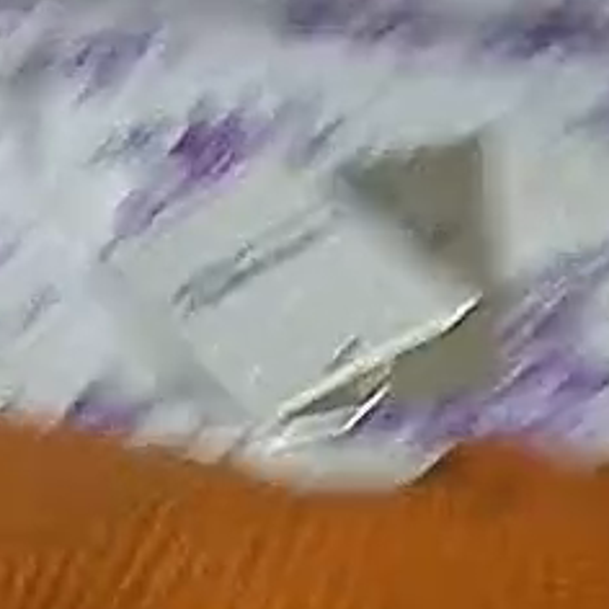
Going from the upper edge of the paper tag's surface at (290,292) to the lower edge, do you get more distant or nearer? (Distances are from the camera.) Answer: Nearer.
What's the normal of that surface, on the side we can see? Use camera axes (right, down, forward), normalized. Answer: x=-0.27, y=-0.78, z=-0.56
